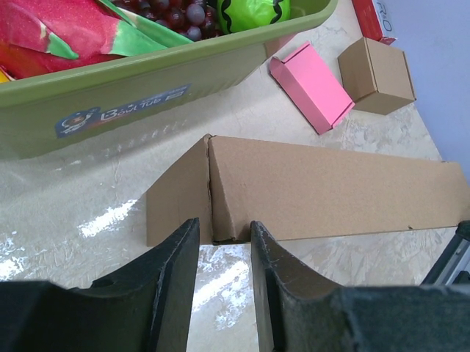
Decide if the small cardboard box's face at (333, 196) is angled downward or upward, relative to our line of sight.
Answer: up
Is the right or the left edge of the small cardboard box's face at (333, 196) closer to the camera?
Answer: left
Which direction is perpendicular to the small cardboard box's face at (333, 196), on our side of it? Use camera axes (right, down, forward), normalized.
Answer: (0.43, -0.34, -0.84)
